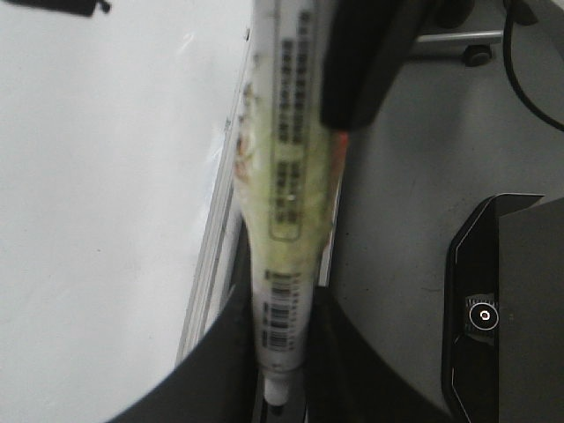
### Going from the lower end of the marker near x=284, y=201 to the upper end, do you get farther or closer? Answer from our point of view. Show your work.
Ends: upper x=286, y=0; lower x=282, y=405
Axis, lower to upper (right, down, forward): [0.01, -0.84, -0.54]
Result: closer

